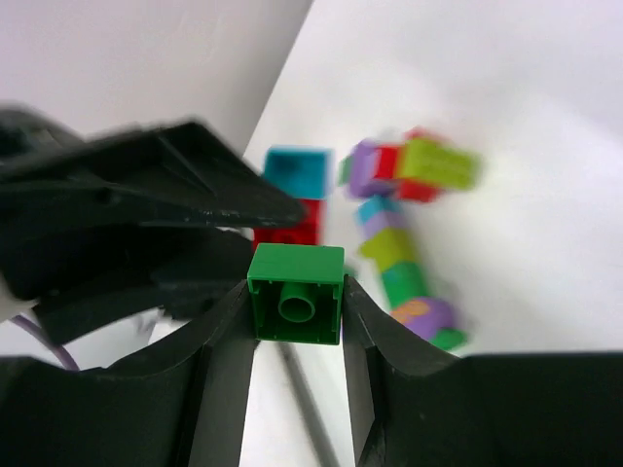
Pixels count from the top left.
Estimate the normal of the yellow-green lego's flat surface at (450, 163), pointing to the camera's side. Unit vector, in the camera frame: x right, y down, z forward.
(0.37, 0.12, -0.92)
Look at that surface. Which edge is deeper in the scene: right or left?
the right edge
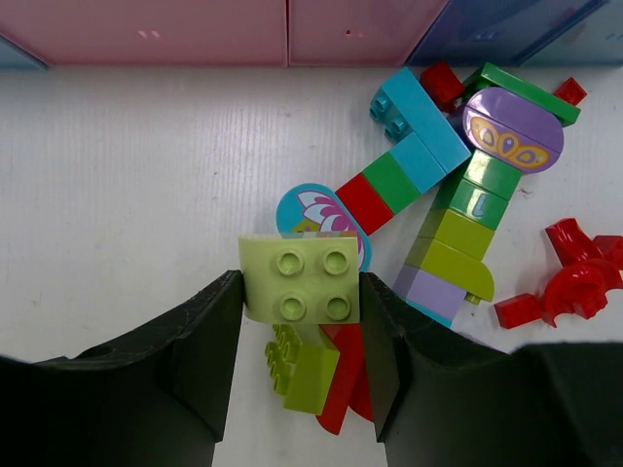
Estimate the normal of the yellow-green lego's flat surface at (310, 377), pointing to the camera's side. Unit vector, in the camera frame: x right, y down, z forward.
(0.11, 0.02, -0.99)
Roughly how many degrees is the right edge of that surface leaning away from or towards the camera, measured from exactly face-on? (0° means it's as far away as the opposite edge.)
away from the camera by 6 deg
